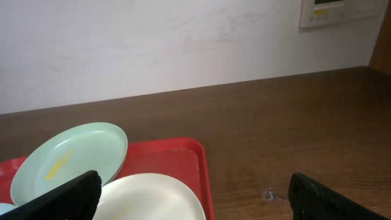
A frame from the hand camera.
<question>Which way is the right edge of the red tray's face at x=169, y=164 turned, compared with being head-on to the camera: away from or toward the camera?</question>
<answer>toward</answer>
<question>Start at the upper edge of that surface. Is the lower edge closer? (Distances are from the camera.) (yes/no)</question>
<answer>yes</answer>
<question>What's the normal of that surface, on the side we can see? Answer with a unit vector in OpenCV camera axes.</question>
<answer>(-0.11, -0.86, -0.50)</answer>
